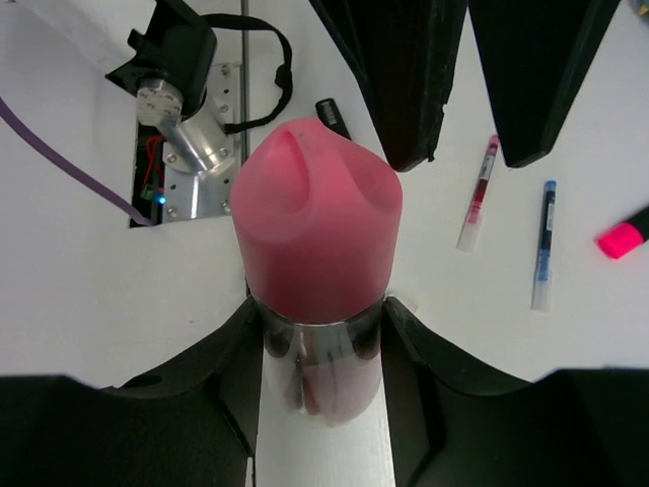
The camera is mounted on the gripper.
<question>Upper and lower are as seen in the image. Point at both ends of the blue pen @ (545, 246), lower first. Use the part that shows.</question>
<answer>(539, 310) and (550, 181)</answer>
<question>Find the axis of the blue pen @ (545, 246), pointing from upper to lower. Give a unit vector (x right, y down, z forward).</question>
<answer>x=-0.21, y=0.95, z=-0.24</answer>
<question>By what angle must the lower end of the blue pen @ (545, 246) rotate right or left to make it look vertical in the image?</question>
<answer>turn it right by 5 degrees</answer>
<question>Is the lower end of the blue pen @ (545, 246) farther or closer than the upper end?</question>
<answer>closer</answer>
